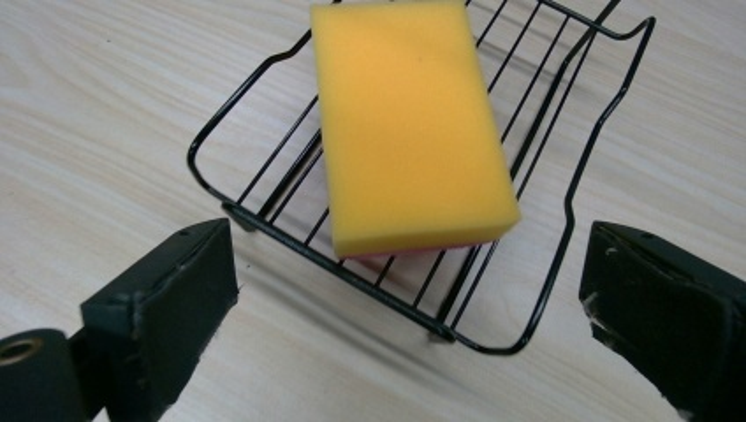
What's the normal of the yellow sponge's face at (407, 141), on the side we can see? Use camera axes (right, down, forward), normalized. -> (0.06, -0.34, -0.94)
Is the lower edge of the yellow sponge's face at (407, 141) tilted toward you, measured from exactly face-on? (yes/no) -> Yes.
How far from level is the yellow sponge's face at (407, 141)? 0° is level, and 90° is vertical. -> 0 deg.
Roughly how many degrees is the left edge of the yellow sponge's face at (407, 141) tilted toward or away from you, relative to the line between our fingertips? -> Toward by 3 deg.
